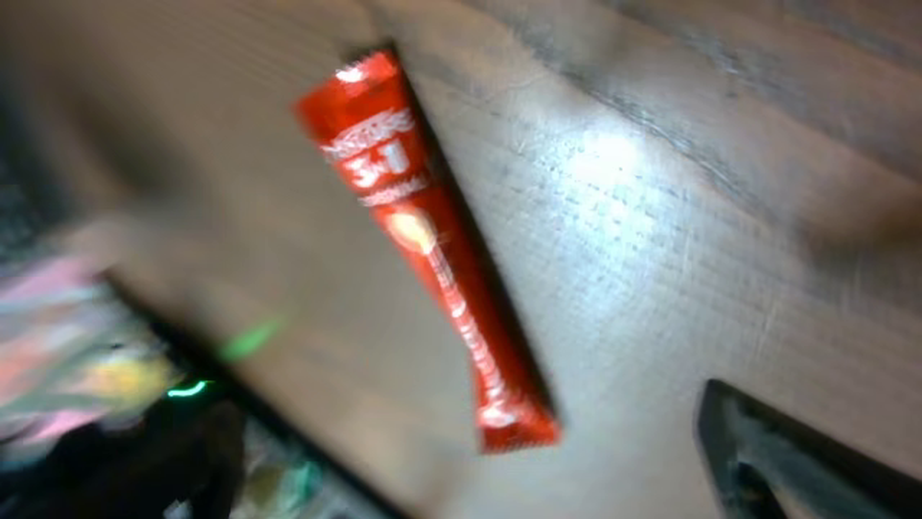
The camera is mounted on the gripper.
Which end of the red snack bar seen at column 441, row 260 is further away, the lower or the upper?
Lower
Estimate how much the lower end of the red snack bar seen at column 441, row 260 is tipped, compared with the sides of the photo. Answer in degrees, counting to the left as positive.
-28
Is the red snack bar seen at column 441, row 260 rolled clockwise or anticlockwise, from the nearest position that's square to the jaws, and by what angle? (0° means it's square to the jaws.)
26° anticlockwise
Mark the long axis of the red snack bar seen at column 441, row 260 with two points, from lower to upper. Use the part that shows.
column 542, row 449 and column 339, row 70
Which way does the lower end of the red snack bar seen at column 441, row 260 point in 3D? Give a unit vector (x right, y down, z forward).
[0.43, 0.83, 0.37]
